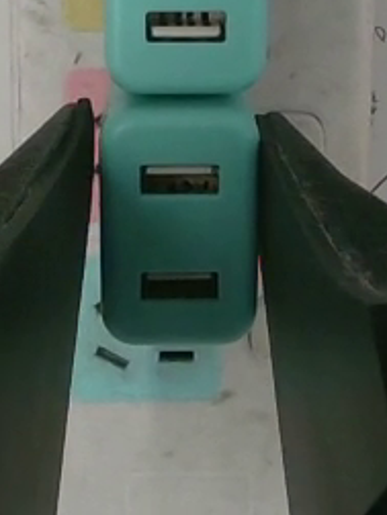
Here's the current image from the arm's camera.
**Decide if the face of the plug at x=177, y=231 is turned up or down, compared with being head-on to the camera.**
down

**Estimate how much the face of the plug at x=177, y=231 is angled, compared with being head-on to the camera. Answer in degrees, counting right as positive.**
1

